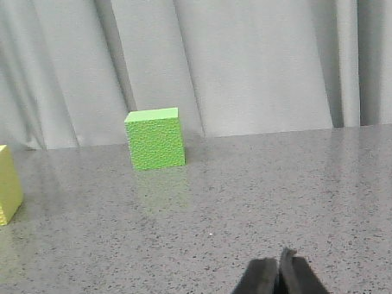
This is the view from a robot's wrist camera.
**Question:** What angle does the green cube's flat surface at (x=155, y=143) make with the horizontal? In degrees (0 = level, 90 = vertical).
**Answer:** 87 degrees.

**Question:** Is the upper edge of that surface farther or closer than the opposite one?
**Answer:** Closer.

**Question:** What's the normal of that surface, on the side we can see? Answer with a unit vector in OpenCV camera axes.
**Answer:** x=0.06, y=0.31, z=-0.95

